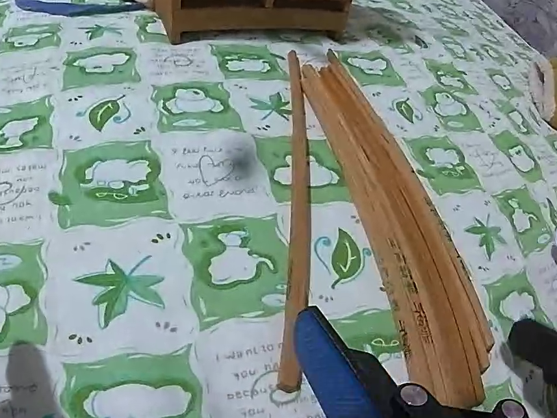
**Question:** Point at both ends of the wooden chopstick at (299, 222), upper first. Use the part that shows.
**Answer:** (294, 51) and (285, 391)

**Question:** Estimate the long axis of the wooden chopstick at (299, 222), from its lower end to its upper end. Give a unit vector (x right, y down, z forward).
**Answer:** (0.05, -0.77, 0.63)

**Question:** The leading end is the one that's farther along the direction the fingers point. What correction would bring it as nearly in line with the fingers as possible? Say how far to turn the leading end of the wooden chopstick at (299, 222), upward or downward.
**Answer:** Turn it 37° downward

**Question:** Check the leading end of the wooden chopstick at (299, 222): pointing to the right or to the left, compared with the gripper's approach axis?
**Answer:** To the right

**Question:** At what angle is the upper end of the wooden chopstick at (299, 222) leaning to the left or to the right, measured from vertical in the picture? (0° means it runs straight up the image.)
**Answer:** 1° to the right

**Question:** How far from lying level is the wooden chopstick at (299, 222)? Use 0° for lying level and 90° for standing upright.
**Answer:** 0°

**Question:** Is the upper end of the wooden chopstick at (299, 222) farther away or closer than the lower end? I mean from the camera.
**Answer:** Farther away

